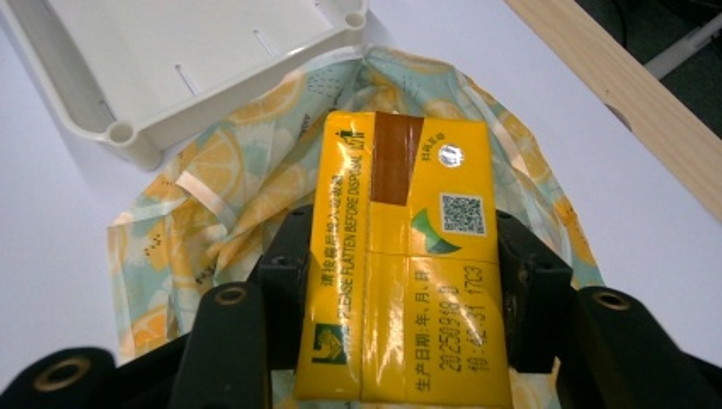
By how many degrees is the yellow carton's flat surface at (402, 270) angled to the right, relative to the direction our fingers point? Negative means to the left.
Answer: 1
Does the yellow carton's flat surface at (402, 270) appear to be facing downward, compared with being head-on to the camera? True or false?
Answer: false
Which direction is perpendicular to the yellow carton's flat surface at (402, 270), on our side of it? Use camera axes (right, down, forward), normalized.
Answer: (0.03, -0.39, -0.92)
